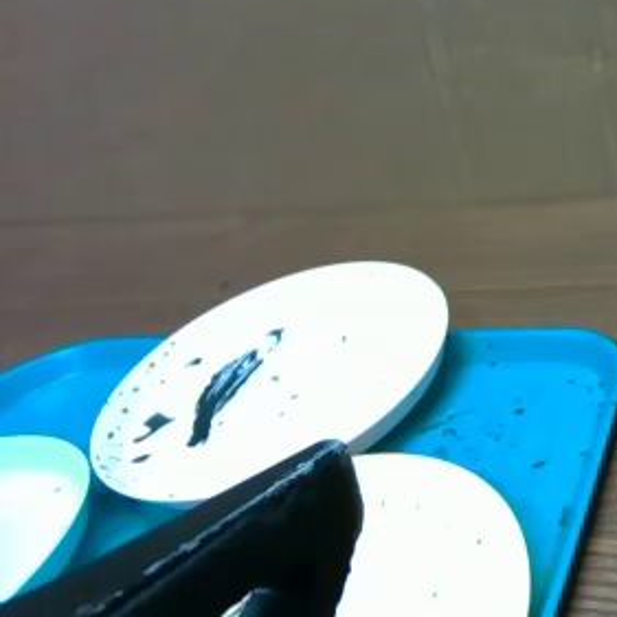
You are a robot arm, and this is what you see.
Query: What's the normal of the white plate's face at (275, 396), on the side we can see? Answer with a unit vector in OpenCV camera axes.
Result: [-0.36, -0.76, -0.54]
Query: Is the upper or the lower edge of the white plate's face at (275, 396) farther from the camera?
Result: the upper edge
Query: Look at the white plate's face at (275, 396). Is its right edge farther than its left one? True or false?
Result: false
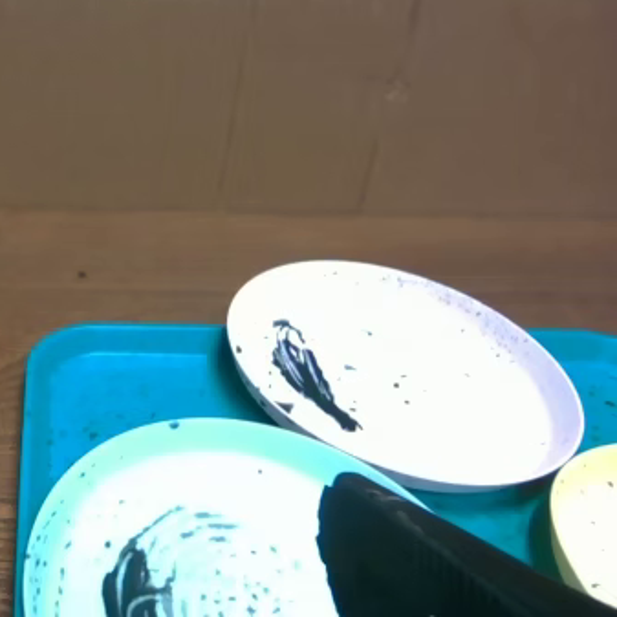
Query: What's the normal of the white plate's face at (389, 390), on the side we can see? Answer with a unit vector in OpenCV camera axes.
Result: [0.29, -0.76, -0.58]
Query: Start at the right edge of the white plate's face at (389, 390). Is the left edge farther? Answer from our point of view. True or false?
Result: false
